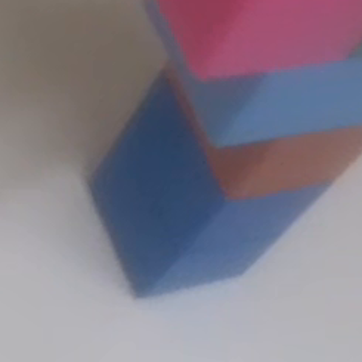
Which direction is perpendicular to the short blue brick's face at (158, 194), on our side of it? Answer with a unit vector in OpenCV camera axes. [-0.71, 0.14, -0.68]
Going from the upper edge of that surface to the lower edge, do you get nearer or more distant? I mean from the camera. More distant.
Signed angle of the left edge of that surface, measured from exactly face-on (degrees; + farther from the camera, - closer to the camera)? 48
